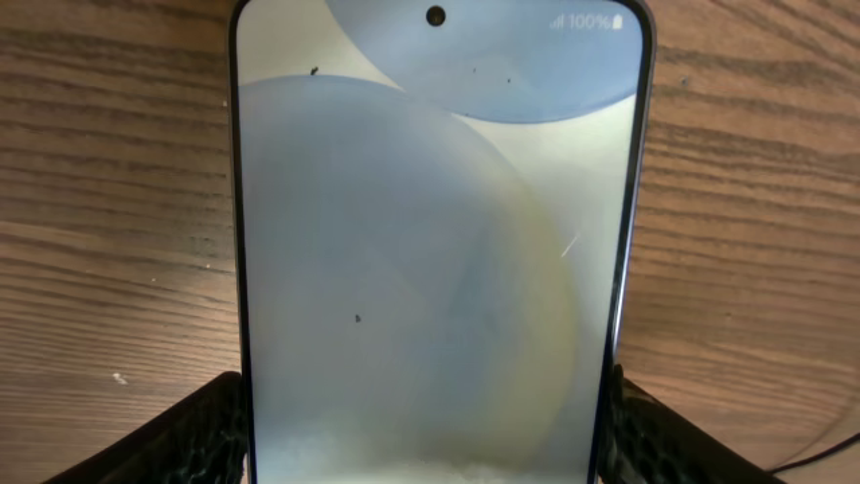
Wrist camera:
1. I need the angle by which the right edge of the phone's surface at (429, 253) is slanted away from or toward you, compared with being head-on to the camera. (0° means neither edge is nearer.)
toward by 1 degree
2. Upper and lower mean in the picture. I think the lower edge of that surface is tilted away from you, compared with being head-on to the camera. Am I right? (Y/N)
Y
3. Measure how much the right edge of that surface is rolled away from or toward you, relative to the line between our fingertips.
toward by 1 degree
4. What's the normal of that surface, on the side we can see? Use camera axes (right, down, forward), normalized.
(-0.02, 0.25, -0.97)
